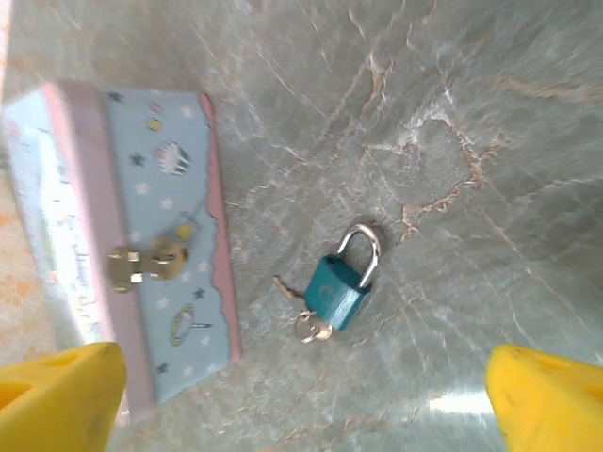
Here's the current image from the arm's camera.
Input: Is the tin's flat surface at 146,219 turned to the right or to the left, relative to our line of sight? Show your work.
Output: Normal (right, down, forward): [0.75, 0.08, -0.66]
Result: right
